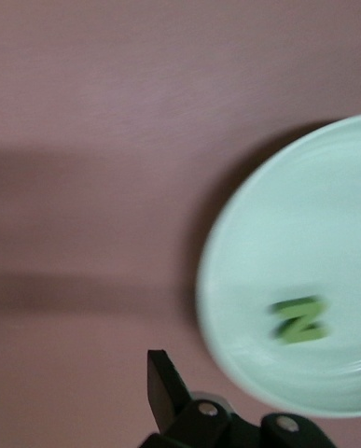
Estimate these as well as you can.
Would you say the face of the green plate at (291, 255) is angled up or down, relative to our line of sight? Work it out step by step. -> Normal (right, down, forward): [0.31, 0.24, -0.92]
Result: Down
